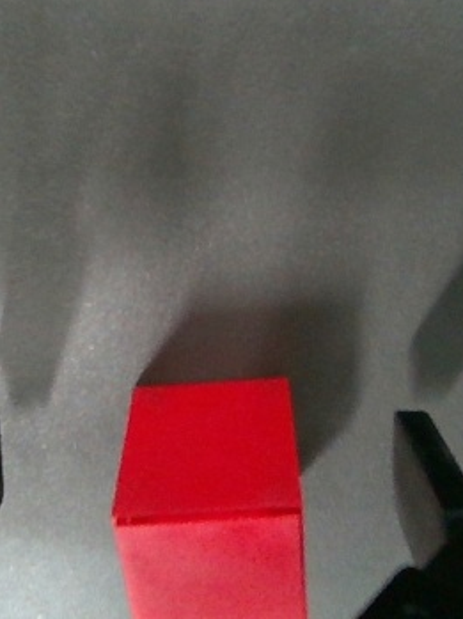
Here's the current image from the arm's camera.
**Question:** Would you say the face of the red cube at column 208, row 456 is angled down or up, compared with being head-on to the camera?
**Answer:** up

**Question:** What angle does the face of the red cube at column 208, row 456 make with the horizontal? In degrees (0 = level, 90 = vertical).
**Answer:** 88 deg

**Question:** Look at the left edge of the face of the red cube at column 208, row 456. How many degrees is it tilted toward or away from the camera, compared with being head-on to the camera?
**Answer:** 10 deg away

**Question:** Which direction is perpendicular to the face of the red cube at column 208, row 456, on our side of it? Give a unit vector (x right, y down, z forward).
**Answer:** x=-0.10, y=-0.84, z=-0.53

